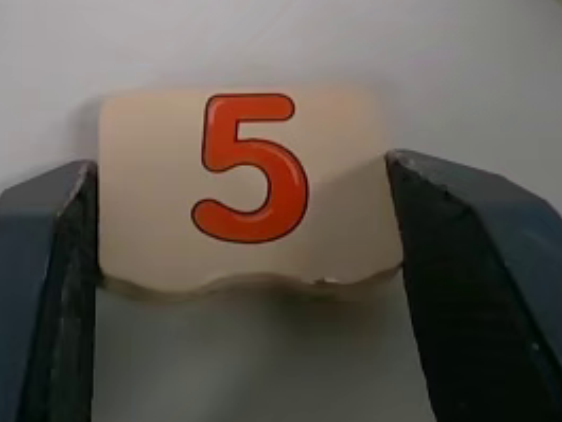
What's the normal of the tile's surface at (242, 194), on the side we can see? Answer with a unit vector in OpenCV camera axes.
(0.16, -0.47, -0.87)

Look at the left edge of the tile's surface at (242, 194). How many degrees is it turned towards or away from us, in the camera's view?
towards by 8 degrees

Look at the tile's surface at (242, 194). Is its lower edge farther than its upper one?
no

